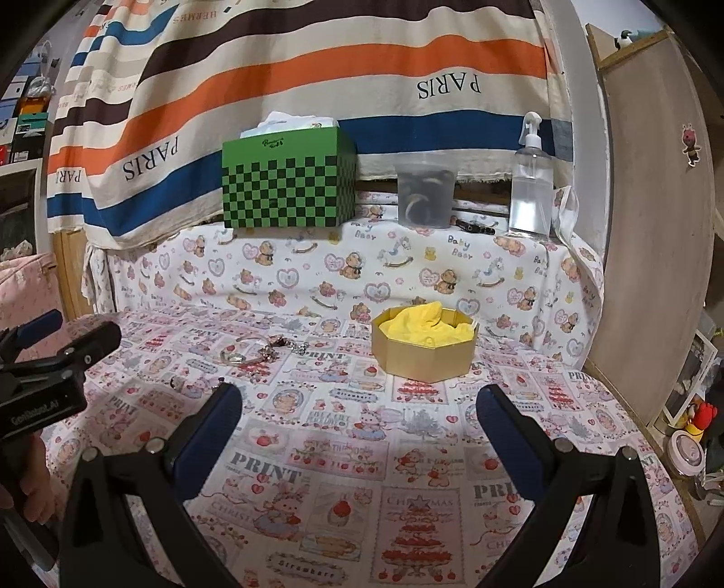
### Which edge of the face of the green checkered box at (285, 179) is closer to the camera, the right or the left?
the right edge

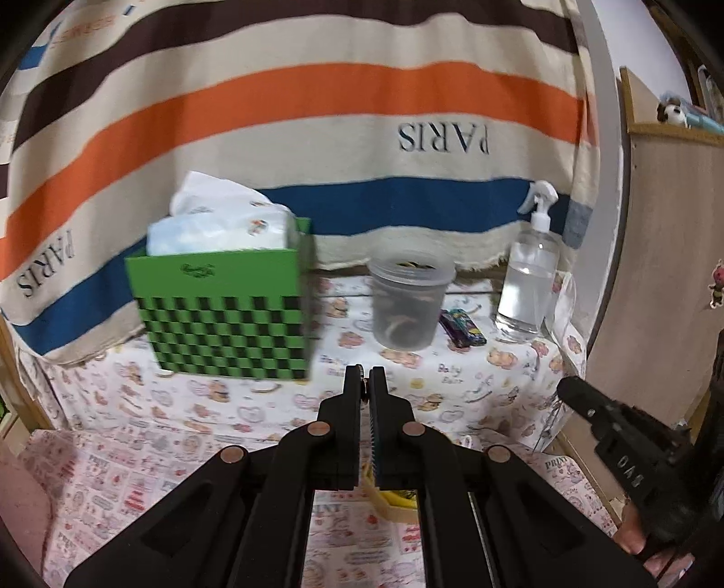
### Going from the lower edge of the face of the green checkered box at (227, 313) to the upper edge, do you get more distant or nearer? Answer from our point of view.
nearer

